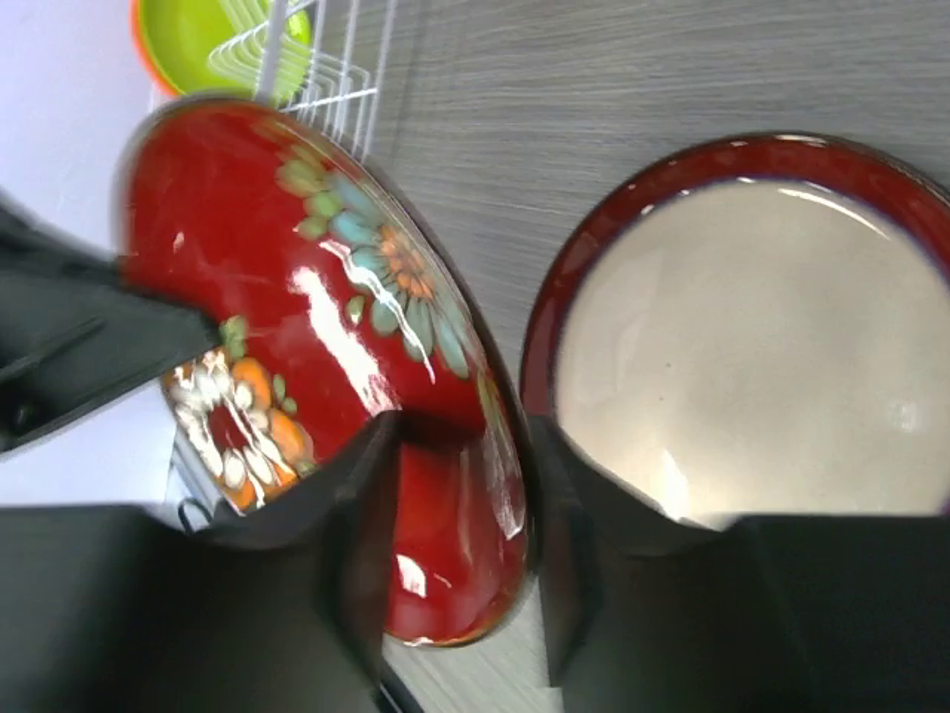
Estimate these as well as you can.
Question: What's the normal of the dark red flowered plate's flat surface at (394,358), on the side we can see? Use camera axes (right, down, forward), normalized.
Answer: [-0.52, 0.28, -0.81]

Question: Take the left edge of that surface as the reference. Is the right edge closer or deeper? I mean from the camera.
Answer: closer

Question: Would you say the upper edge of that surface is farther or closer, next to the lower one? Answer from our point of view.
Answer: closer

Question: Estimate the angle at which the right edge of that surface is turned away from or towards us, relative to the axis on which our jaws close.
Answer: 31° towards us

